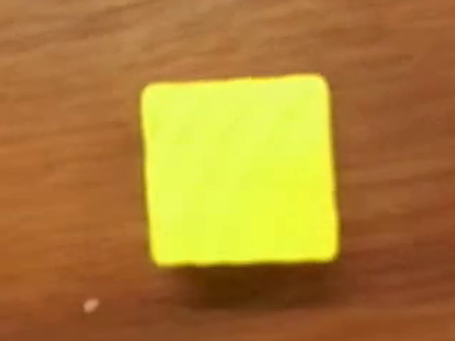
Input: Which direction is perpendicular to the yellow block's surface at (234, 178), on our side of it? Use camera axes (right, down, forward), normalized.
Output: (-0.09, 0.01, -1.00)
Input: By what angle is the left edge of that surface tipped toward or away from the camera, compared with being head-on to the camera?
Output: 4° away.
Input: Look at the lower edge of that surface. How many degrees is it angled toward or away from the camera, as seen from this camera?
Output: 1° away.
